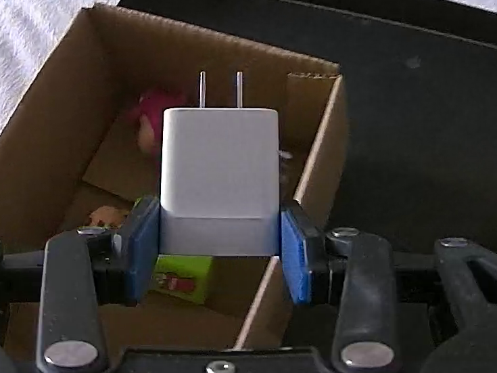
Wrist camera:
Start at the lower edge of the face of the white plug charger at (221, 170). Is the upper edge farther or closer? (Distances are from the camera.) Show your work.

Normal (right, down, forward): [0.04, -0.30, -0.95]
Result: farther

